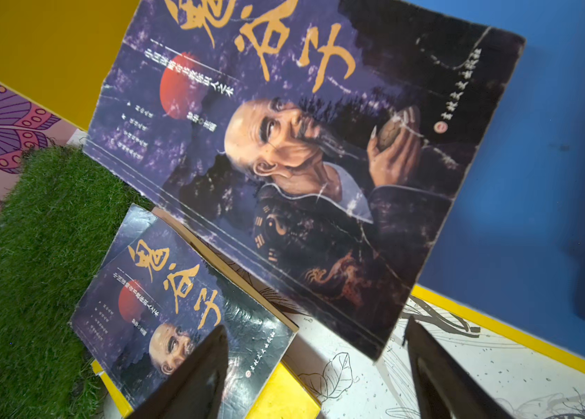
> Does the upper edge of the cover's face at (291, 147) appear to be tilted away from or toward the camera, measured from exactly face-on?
away from the camera
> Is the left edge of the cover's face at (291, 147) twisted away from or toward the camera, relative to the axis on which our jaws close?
away from the camera
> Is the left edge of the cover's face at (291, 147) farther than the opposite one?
yep
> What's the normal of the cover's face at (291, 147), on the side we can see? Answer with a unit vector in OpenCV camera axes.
x=-0.34, y=-0.13, z=-0.93
